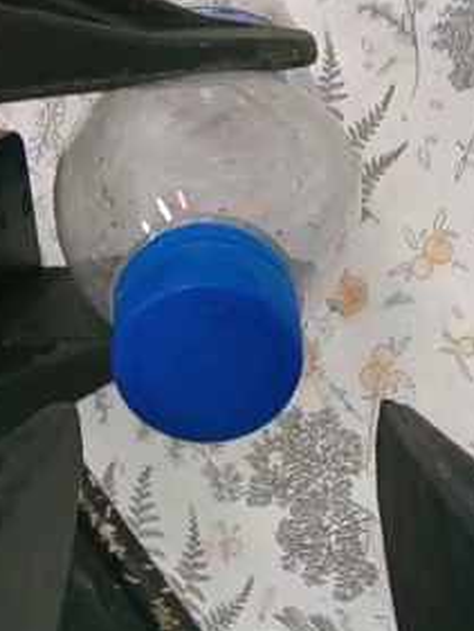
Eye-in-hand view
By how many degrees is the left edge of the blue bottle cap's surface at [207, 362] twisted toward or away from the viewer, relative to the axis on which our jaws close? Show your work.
Normal (right, down, forward): [0.02, 0.45, -0.89]
Line between the fingertips: [1.00, 0.00, -0.01]
Result: toward by 1°
